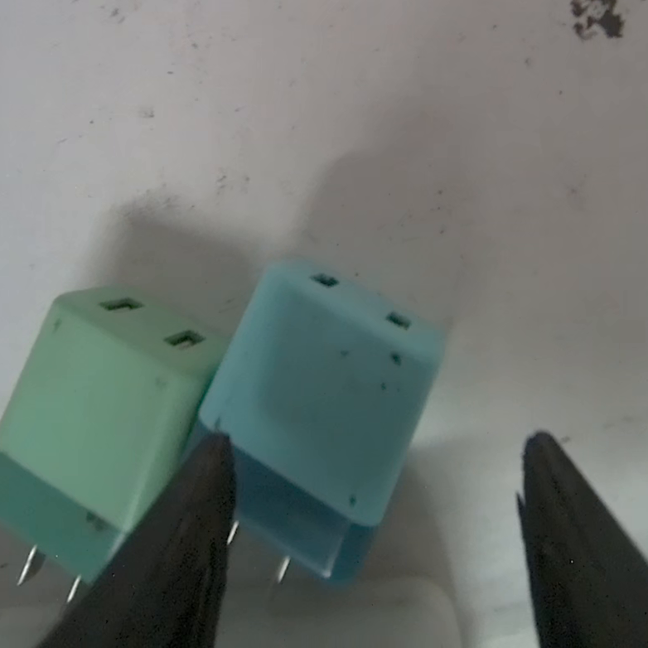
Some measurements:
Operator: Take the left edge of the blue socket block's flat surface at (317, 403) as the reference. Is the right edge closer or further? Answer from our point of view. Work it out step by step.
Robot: Normal (right, down, forward): (-0.26, 0.12, -0.96)
Result: Closer.
